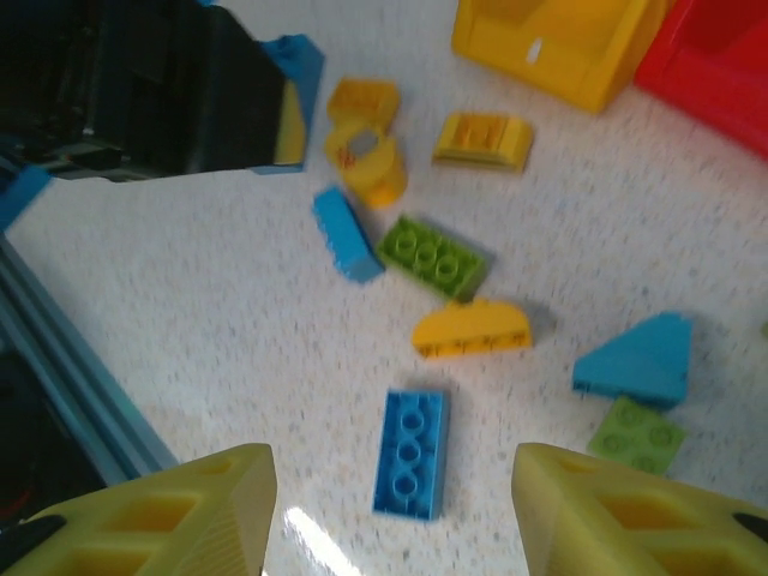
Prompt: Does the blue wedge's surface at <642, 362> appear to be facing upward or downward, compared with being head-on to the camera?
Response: Upward

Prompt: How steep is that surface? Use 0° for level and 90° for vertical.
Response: 1°

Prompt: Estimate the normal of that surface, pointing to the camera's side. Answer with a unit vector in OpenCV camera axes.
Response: (-0.33, -0.38, -0.87)

